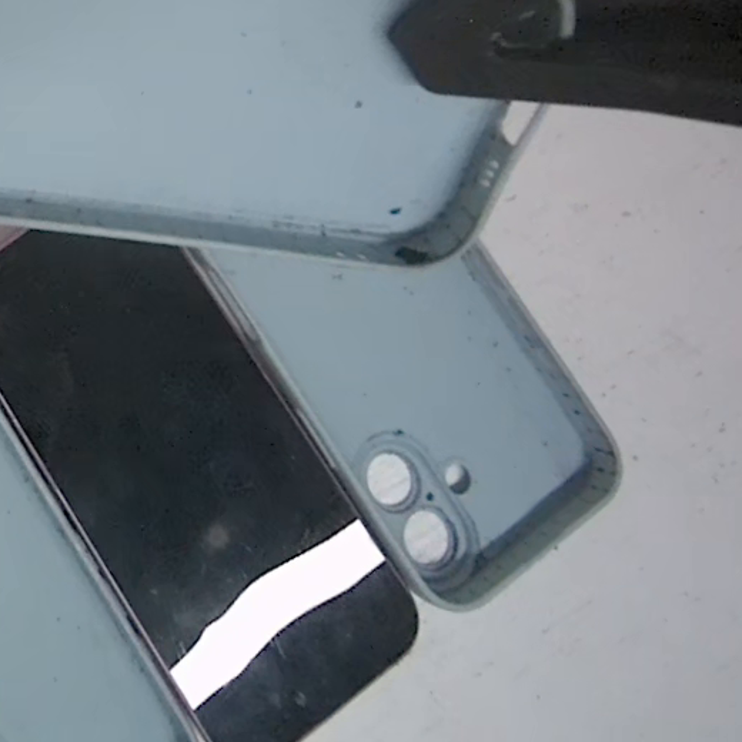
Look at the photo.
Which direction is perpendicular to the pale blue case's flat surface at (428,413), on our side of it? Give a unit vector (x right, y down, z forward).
x=0.52, y=0.10, z=-0.85
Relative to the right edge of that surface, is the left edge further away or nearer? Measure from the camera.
Nearer.
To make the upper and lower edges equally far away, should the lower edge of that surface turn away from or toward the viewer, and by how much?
Turn it toward the viewer by 9 degrees.
